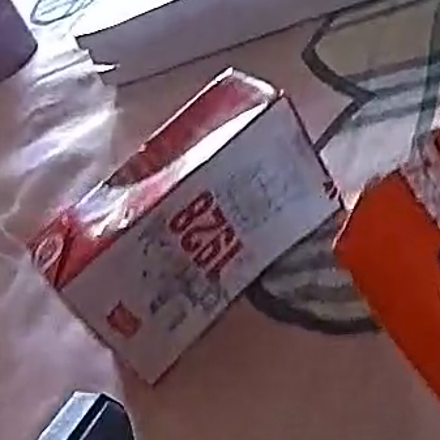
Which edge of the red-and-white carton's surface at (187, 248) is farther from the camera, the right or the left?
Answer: right
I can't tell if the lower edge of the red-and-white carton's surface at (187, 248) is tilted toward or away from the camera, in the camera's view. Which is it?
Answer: away
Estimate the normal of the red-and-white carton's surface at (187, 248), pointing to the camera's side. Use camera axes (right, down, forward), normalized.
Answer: [0.44, 0.33, -0.83]
